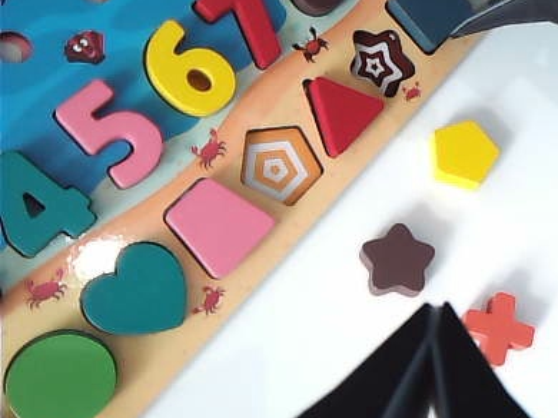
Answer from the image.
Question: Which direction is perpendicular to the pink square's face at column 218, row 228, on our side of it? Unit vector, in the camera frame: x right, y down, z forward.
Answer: [0.17, -0.12, -0.98]

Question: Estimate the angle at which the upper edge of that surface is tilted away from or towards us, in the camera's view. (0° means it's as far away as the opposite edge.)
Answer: 6° away from us

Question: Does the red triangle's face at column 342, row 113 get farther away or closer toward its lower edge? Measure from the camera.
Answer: closer

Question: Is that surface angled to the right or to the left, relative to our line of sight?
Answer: to the right

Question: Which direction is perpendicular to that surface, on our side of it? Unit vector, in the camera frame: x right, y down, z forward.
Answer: [0.28, -0.16, -0.95]

